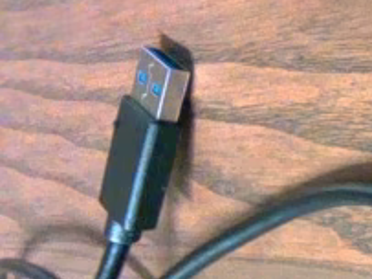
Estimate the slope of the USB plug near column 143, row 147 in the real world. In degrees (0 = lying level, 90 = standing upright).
9 deg.
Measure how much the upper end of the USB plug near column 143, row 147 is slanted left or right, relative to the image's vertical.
12 deg right.
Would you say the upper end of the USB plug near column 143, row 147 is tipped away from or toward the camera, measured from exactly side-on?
Toward.
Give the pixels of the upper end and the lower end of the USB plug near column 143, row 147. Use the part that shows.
column 163, row 51 and column 123, row 243
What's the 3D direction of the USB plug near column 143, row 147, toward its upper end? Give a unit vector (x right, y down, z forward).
x=0.22, y=-0.89, z=-0.40
